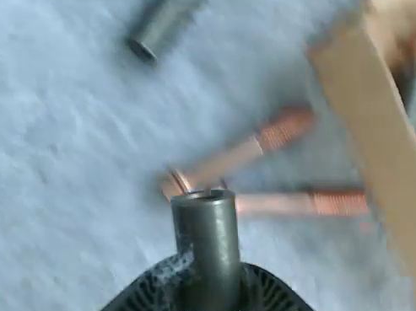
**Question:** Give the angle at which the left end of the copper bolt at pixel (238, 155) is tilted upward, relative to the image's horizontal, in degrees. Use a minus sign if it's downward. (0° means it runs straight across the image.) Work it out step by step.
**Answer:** Ends: left (165, 196); right (313, 114)
Result: -29

